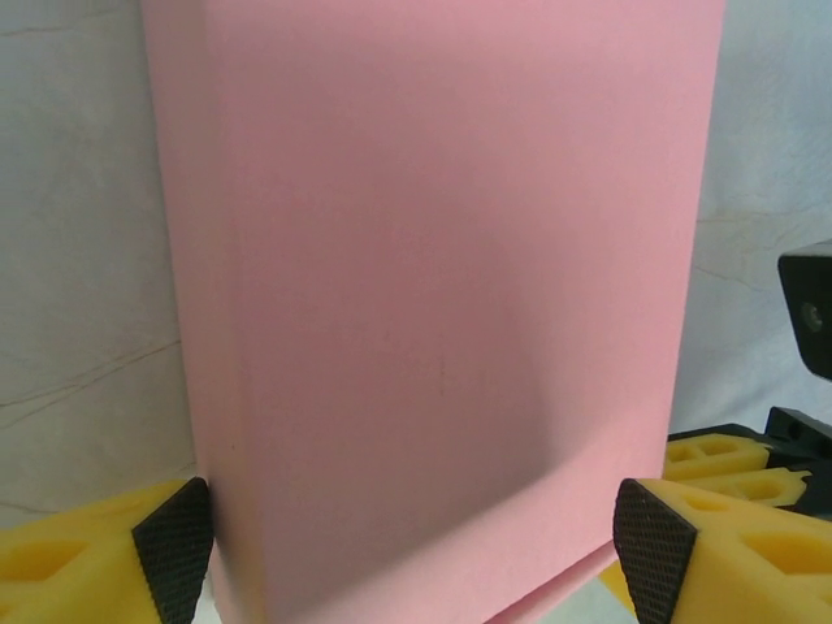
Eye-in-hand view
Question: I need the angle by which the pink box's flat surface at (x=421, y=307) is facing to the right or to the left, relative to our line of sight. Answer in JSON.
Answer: {"direction": "right", "degrees": 35}

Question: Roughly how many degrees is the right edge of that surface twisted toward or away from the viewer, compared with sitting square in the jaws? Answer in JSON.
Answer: {"direction": "away", "degrees": 32}

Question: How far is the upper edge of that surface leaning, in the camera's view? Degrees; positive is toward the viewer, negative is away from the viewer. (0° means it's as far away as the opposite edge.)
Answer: 14

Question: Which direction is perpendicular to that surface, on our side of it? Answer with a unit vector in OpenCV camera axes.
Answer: (0.55, 0.21, -0.81)

